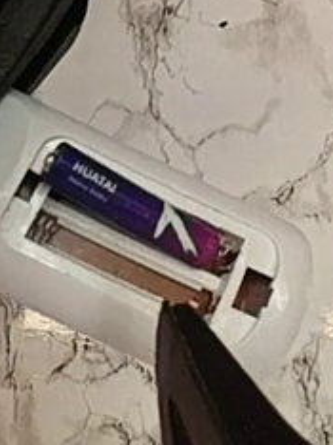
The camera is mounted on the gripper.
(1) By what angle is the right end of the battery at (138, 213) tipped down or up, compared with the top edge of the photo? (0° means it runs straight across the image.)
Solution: Down by 26°
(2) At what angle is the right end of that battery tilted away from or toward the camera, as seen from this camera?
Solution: Away by 8°
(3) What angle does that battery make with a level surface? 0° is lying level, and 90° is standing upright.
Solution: 28°
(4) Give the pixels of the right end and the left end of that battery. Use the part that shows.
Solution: (235, 260) and (43, 164)
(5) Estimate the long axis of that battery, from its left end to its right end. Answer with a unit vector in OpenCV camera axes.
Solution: [0.88, 0.44, 0.17]
